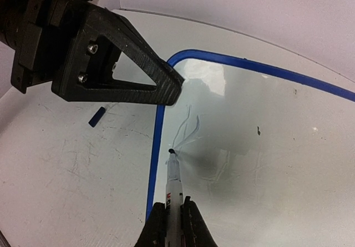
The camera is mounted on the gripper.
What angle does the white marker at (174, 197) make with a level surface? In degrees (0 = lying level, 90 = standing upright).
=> 34 degrees
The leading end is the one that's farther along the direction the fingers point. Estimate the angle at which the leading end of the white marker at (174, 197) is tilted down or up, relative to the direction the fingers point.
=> down by 8 degrees
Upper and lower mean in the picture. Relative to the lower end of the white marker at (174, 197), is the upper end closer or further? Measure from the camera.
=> further
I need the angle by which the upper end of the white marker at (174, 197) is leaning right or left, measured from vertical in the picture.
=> left by 1 degree
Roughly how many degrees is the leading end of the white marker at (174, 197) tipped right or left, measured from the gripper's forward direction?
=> 0 degrees
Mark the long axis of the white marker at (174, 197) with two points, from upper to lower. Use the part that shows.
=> (173, 148) and (174, 246)
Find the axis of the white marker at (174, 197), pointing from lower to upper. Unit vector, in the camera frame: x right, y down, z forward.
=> (-0.03, -0.36, 0.93)
